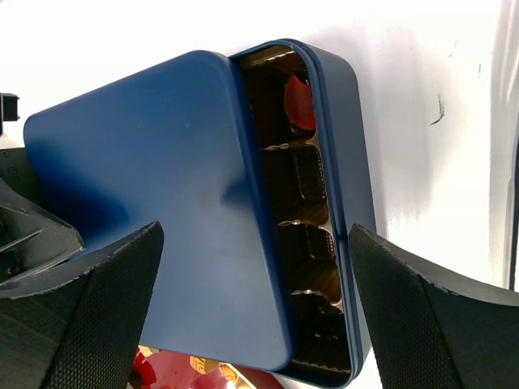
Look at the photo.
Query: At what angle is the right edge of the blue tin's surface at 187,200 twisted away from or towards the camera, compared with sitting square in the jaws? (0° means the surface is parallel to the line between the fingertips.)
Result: 26° towards the camera
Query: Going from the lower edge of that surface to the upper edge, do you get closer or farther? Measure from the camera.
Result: Closer
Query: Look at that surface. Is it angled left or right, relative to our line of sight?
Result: Left
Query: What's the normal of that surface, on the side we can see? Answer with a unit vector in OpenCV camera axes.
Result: (-0.45, 0.26, -0.86)
